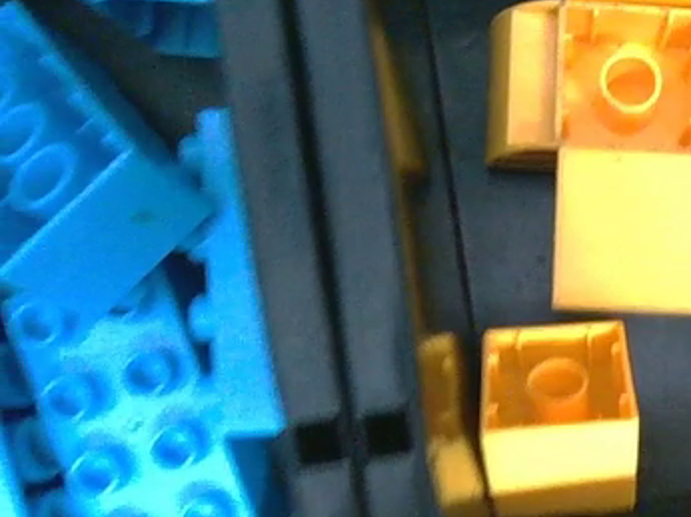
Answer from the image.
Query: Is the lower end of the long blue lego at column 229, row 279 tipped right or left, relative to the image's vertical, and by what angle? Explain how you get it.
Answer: Ends: lower column 249, row 439; upper column 209, row 110
Result: right by 7°
